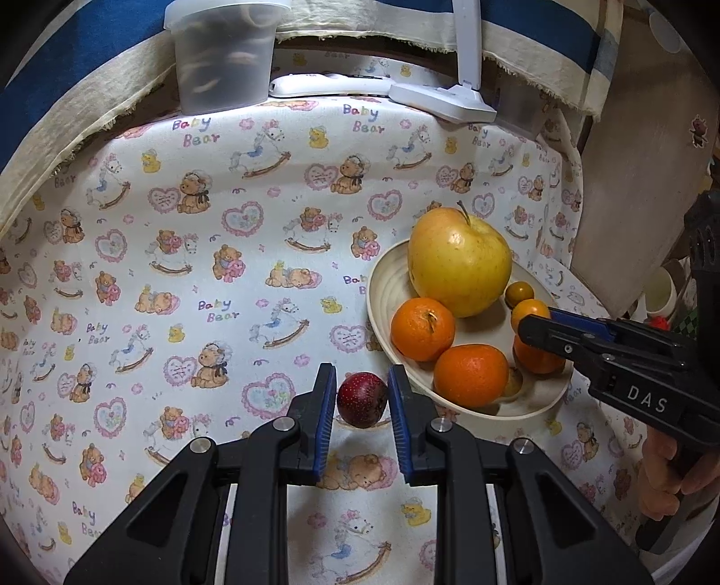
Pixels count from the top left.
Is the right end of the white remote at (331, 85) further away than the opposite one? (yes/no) yes
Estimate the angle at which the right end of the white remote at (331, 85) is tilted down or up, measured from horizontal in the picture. 0°
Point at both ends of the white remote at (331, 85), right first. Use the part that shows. (393, 89) and (269, 88)
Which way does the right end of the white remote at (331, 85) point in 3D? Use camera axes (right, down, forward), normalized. x=0.85, y=-0.31, z=0.41
